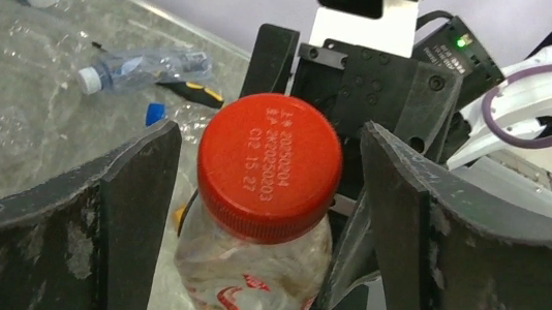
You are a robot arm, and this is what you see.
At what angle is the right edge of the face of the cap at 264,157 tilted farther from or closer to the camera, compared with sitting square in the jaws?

4° farther

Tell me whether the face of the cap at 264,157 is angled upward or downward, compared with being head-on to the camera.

up

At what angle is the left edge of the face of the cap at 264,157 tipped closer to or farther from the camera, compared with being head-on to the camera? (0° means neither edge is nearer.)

2° closer

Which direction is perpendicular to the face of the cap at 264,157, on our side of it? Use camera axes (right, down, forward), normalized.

x=0.06, y=-0.39, z=-0.92

